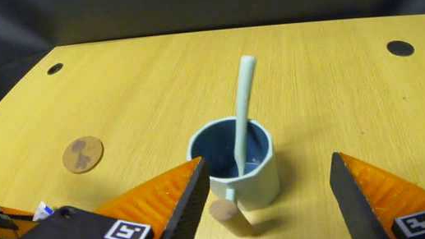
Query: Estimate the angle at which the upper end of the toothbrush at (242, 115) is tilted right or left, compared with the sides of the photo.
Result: 4° right
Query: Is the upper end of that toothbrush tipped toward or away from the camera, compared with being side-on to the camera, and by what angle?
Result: 23° toward
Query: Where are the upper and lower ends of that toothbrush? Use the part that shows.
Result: (247, 55) and (239, 175)
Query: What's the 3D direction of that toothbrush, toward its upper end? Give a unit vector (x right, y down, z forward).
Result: x=0.03, y=-0.92, z=-0.39
